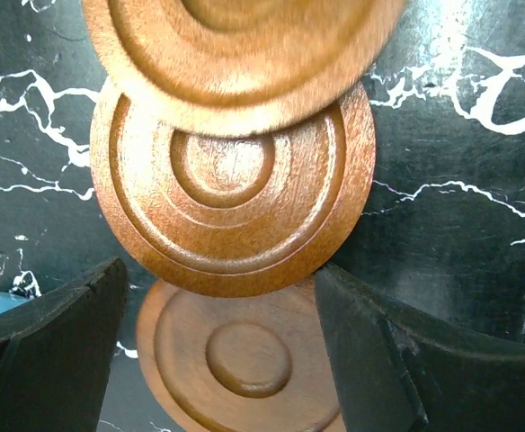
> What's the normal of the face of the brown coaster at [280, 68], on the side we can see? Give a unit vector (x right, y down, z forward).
[-0.21, 0.04, -0.98]
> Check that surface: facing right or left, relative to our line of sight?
left
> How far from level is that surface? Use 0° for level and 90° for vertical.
13°
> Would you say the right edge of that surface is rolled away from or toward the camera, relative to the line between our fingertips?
toward
